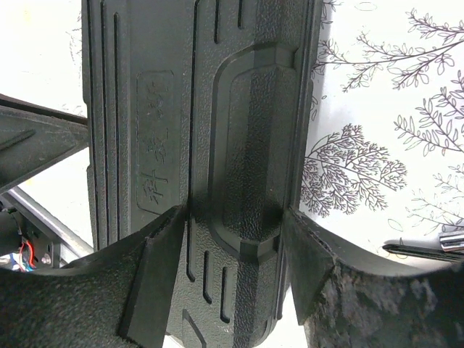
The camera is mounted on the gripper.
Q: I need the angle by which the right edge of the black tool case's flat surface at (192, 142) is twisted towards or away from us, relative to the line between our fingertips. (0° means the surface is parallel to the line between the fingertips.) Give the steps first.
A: Normal (right, down, forward): (-0.52, 0.14, -0.84)
Line between the fingertips: (1.00, 0.00, -0.02)
Result: 30° towards us
